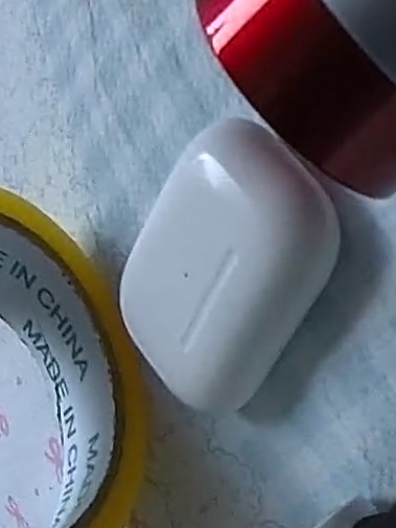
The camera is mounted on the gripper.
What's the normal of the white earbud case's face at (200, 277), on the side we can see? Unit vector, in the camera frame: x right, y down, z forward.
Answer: [-0.67, 0.06, -0.74]
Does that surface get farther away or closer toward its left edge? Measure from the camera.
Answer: farther away
